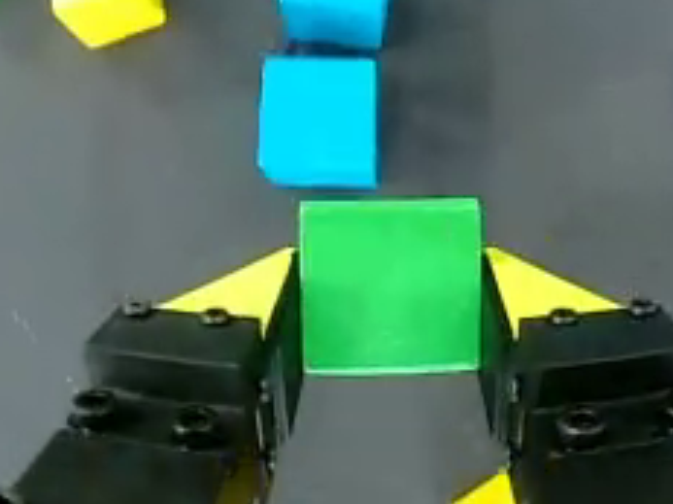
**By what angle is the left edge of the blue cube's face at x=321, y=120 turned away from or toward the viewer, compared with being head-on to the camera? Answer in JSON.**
{"direction": "away", "degrees": 6}

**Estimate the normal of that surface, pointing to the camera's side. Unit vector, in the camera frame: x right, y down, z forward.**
x=-0.08, y=-0.04, z=-1.00

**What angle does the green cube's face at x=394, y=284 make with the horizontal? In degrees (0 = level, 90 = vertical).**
3 degrees

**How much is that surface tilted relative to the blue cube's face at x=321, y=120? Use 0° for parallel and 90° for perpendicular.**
2 degrees

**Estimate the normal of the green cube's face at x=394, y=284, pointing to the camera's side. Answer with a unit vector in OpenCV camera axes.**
x=-0.07, y=-0.01, z=-1.00

